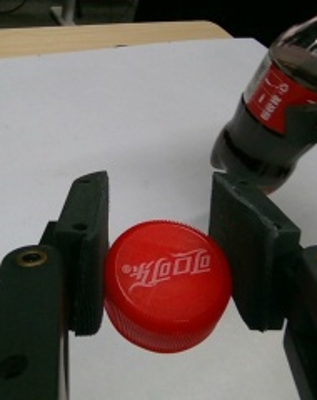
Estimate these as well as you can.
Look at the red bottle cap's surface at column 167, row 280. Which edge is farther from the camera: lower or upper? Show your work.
Normal (right, down, forward): x=0.12, y=-0.59, z=-0.80
Result: upper
